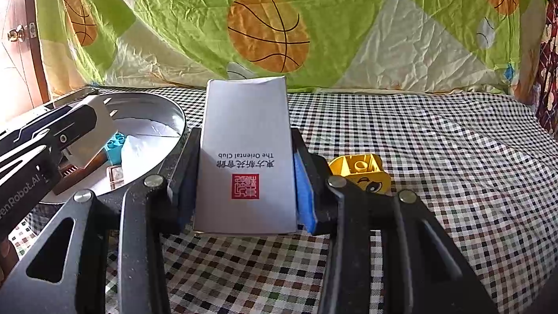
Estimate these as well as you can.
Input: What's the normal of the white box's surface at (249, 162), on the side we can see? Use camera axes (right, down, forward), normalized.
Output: x=0.07, y=-0.31, z=-0.95
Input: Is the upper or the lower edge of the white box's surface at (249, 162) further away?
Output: Upper
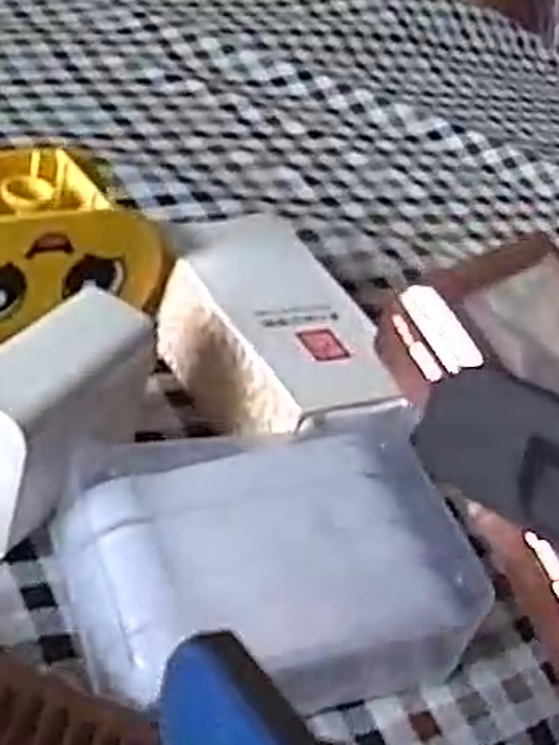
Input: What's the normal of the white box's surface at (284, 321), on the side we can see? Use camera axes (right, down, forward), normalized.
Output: x=0.30, y=-0.75, z=-0.59
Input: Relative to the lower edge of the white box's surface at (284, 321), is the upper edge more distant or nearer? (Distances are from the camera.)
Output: More distant
